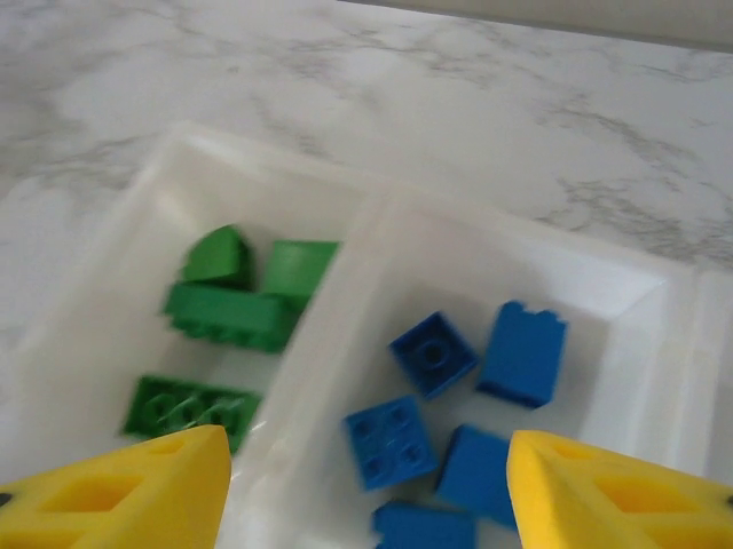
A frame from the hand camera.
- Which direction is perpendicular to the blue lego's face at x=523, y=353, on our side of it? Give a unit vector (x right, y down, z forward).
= x=-0.12, y=-0.42, z=-0.90
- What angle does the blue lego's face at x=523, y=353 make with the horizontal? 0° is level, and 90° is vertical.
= 1 deg
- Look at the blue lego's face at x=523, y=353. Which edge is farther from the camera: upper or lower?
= The upper edge
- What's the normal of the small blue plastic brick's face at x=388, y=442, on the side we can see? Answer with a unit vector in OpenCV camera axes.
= x=-0.10, y=-0.37, z=-0.92
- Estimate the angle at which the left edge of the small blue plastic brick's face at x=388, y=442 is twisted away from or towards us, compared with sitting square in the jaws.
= Away from us by 5 deg
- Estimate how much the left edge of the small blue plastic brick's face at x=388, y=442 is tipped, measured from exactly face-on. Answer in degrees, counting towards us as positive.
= -3
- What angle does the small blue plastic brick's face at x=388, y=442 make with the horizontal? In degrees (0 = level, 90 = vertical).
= 3 deg
